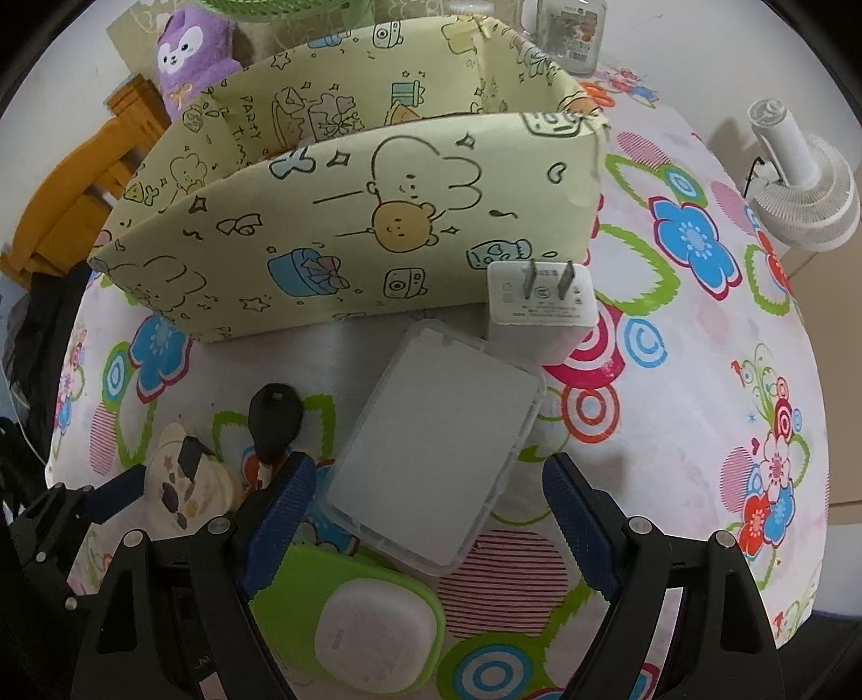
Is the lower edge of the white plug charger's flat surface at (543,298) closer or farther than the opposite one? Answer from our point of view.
closer
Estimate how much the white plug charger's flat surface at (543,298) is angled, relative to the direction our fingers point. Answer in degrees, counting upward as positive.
27
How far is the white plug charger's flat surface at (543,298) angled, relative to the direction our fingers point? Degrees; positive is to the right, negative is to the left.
-7
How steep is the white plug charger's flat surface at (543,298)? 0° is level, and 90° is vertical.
5 degrees
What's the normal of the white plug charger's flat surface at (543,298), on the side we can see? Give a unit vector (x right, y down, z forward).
x=-0.10, y=-0.27, z=-0.96
